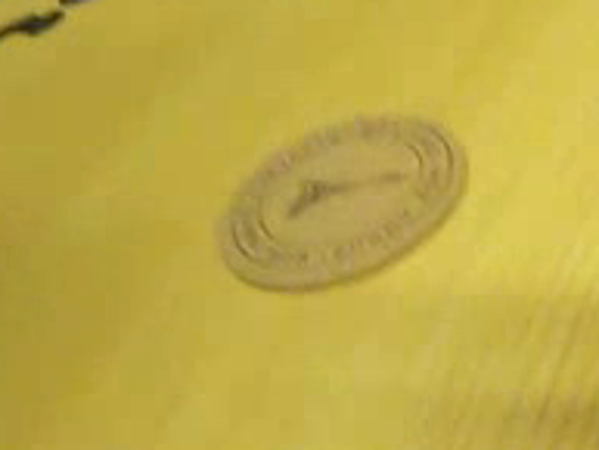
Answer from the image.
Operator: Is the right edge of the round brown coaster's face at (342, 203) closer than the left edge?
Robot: yes
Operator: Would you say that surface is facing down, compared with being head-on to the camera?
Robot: no
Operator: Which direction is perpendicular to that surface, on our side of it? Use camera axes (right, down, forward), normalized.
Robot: x=-0.37, y=-0.71, z=-0.60
